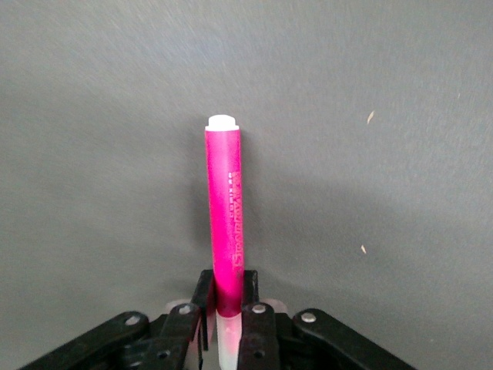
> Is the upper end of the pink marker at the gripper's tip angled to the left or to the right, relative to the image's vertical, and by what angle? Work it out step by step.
Ends: upper 224,115; lower 230,369
Result: 1 degree left
